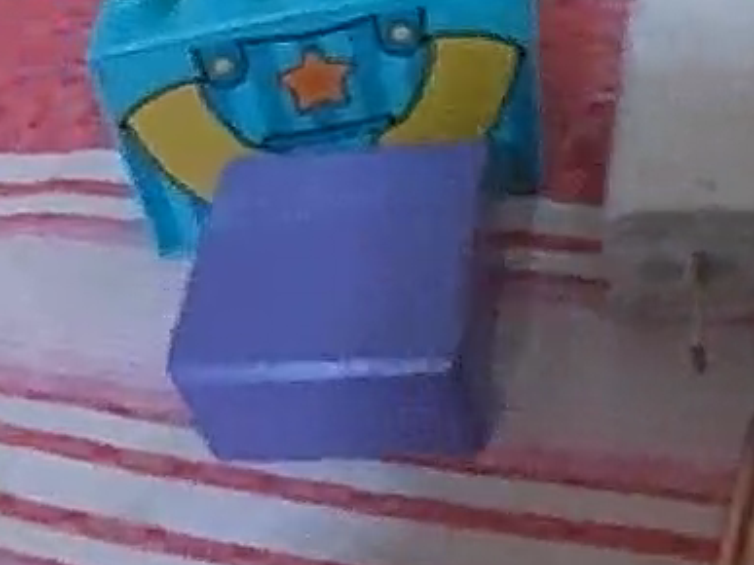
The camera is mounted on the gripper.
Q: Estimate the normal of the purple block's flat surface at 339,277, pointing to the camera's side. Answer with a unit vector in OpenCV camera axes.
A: x=-0.22, y=-0.64, z=-0.73
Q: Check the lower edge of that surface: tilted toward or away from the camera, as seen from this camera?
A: Toward
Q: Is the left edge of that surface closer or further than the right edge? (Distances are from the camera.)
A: Further
